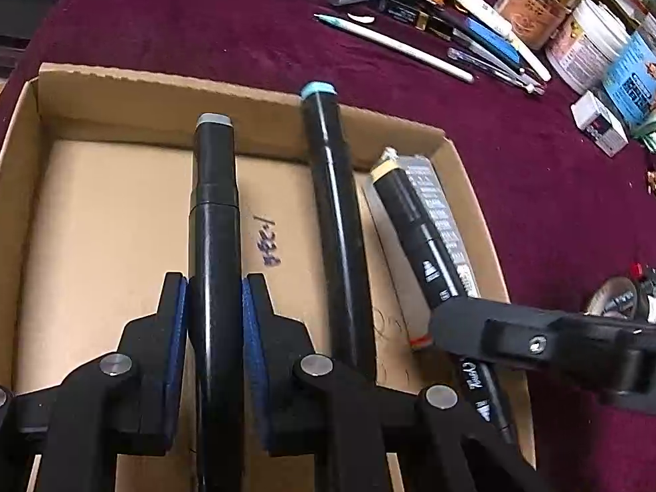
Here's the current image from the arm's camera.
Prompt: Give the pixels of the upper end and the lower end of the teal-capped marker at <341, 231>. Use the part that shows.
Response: <316, 81> and <354, 383>

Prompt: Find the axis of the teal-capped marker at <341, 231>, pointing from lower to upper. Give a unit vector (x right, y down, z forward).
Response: [-0.12, -0.98, 0.13]

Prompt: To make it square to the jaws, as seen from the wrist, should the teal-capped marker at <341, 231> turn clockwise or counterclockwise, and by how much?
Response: turn it 4° CW

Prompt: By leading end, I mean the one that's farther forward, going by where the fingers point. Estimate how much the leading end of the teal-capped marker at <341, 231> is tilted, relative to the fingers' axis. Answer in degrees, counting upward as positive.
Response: 56

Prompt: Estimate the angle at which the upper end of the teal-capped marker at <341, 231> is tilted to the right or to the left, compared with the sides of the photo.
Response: 7° left

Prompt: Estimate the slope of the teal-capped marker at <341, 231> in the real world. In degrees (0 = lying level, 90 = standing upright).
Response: 13°

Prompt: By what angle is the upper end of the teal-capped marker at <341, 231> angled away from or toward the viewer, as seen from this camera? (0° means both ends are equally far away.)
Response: 11° away

